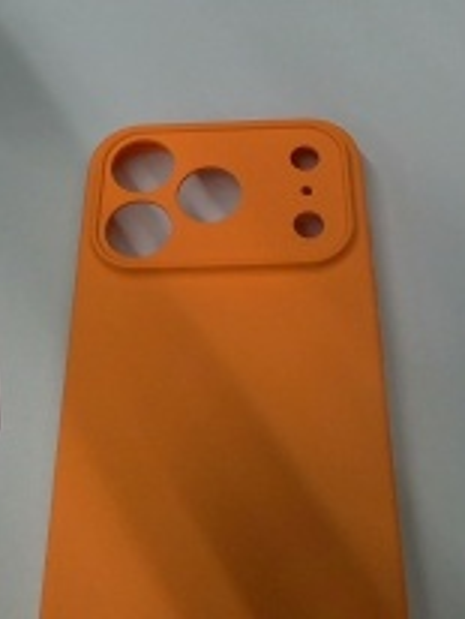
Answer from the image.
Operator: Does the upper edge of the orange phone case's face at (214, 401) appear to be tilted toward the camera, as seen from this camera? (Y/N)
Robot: N
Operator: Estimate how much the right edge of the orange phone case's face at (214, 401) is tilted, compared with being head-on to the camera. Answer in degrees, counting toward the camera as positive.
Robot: 6
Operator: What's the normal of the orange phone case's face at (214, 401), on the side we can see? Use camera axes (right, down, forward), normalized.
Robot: (-0.08, -0.33, -0.94)
